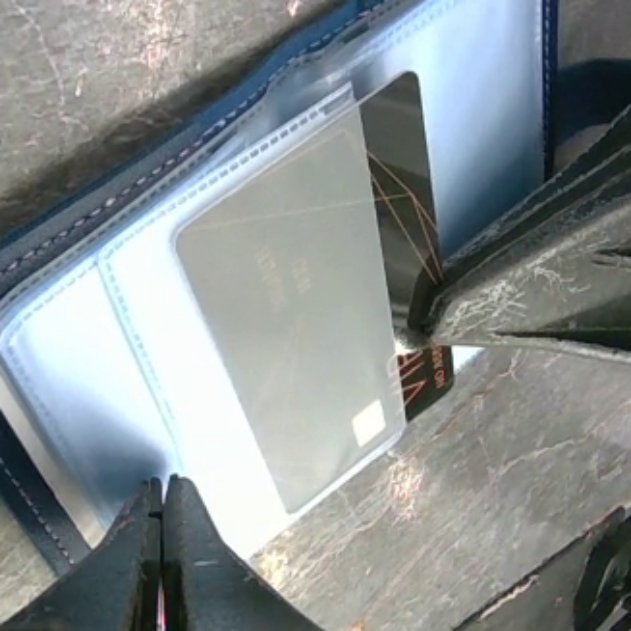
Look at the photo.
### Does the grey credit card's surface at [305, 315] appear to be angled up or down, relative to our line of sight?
down

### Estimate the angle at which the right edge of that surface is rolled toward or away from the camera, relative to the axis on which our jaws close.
30 degrees away

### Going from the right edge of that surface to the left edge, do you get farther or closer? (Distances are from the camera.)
closer

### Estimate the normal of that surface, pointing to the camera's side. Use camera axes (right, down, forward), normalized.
x=0.64, y=0.39, z=-0.67

